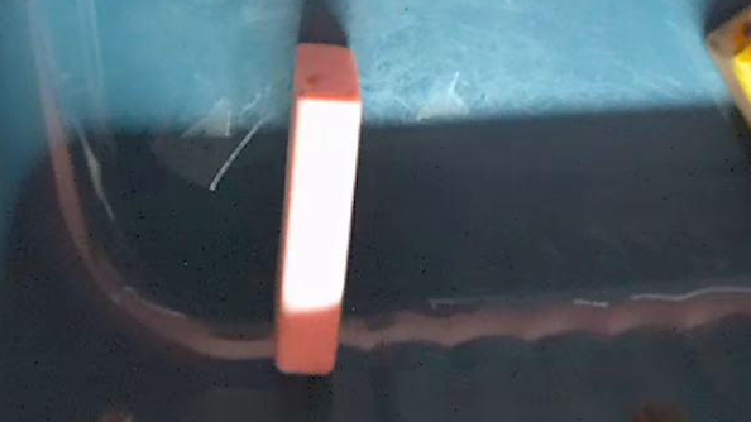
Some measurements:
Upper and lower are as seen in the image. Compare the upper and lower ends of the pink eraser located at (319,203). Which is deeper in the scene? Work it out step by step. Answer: Ends: upper (330,45); lower (307,374)
Axis, lower to upper (right, down, forward): [0.08, -0.91, -0.41]
Result: Lower
